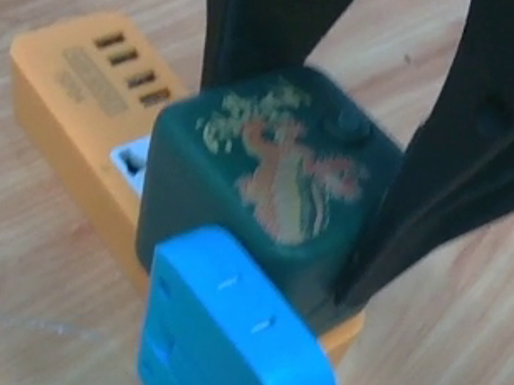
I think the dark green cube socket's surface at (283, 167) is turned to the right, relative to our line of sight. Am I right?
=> yep
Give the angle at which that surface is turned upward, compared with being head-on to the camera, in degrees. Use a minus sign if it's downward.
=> 43
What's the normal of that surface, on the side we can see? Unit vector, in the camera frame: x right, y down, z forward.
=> x=0.21, y=-0.64, z=-0.74
